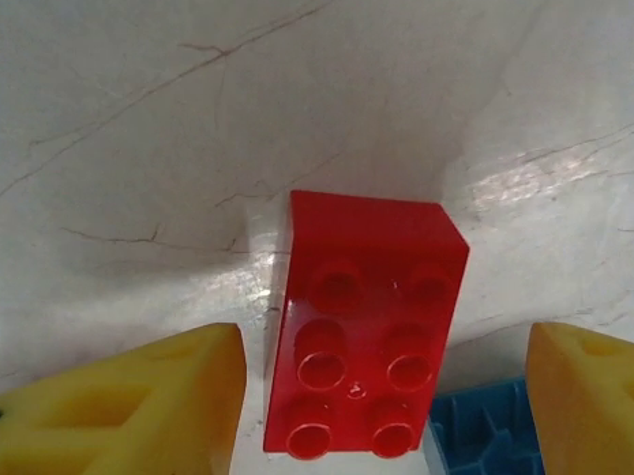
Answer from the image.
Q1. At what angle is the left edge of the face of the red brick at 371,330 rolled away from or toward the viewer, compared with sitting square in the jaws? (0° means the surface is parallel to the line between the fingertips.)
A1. 9 deg toward the viewer

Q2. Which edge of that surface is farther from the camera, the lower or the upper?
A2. the lower edge

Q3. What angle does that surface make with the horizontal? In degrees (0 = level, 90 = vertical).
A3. 1 deg

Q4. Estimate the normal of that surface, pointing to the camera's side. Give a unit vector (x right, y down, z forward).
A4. x=0.06, y=0.45, z=-0.89

